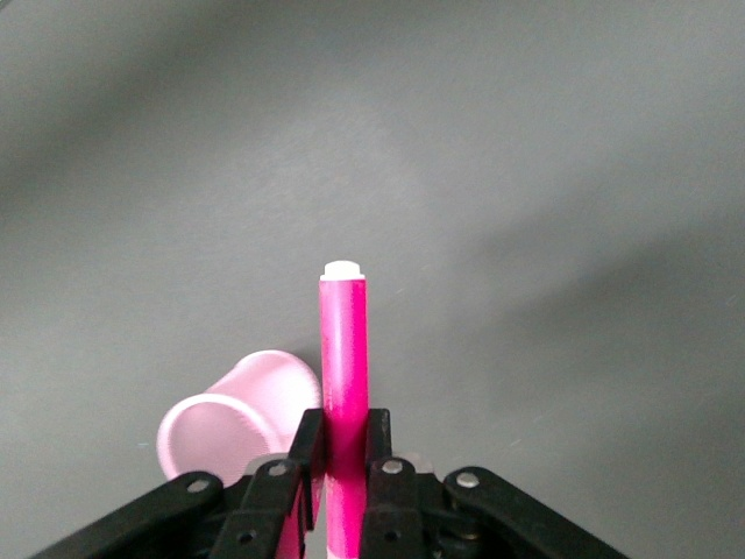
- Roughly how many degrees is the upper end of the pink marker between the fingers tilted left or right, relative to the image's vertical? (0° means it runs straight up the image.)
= 0 degrees
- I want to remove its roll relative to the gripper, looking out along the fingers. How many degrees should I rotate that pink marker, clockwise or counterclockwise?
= turn it counterclockwise by 1 degree
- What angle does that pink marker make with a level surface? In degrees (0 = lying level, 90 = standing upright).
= 13 degrees
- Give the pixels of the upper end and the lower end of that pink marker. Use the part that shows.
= [345, 261] and [345, 558]
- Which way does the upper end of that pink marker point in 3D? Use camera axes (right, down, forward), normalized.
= [0.00, -1.00, 0.02]
